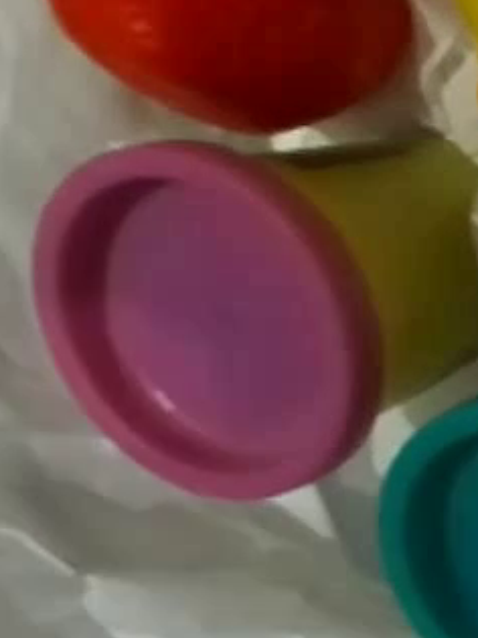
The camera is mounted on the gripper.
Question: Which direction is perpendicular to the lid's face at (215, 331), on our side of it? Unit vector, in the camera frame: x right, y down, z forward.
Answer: x=-0.73, y=0.29, z=-0.62

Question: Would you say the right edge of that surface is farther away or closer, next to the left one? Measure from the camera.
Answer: Closer

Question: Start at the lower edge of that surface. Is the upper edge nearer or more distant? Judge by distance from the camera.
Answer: Nearer

